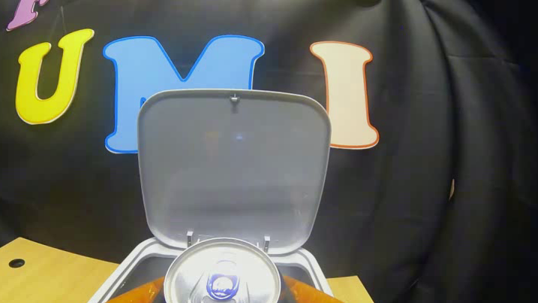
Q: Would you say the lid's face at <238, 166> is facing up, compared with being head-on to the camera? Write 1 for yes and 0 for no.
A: 0
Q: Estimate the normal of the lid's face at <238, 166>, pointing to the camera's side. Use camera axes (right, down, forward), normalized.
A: [0.15, 0.28, -0.95]
